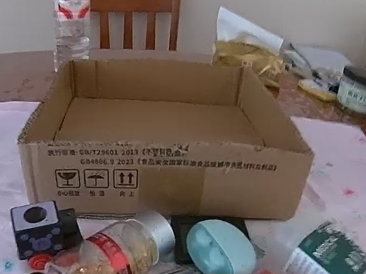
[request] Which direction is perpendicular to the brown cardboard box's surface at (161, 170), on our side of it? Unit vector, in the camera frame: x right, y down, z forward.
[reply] x=0.12, y=0.48, z=-0.87
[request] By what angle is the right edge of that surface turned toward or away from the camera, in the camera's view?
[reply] away from the camera by 5°
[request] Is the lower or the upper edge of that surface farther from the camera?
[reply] the lower edge
